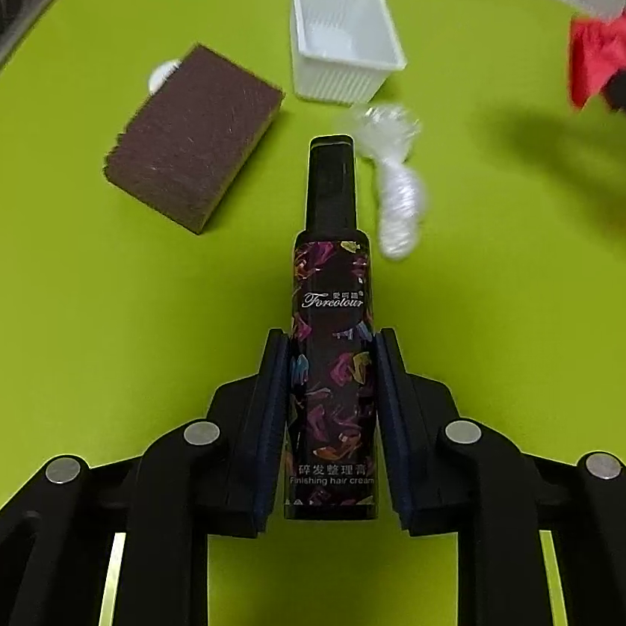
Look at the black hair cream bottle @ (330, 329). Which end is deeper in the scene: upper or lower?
The upper end.
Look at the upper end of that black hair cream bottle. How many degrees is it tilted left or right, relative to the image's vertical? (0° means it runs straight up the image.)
Right by 1 degree.
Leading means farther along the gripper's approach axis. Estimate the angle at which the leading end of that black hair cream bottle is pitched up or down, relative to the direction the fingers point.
Up by 38 degrees.
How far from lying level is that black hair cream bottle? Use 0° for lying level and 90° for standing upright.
8 degrees.
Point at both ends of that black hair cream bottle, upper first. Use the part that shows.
(332, 135) and (328, 521)
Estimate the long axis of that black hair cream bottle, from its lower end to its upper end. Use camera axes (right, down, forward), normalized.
[0.03, -0.90, 0.44]
